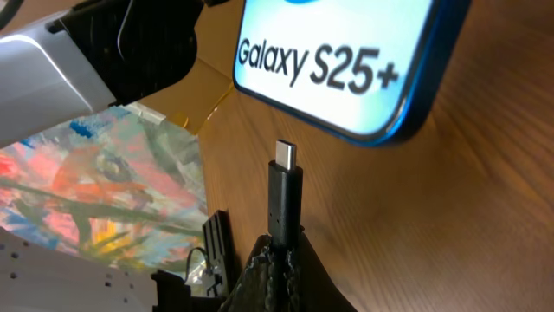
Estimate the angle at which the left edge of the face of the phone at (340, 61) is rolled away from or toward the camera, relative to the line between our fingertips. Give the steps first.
Normal (right, down, forward): x=-0.79, y=-0.05, z=-0.61
Line between the fingertips: x=1.00, y=0.01, z=0.00
Result: 53° away
